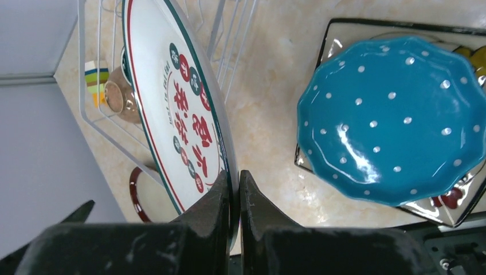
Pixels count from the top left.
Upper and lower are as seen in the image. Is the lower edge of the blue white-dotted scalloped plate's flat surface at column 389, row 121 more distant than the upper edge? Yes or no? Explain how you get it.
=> Normal (right, down, forward): (-0.51, 0.24, -0.83)
Result: yes
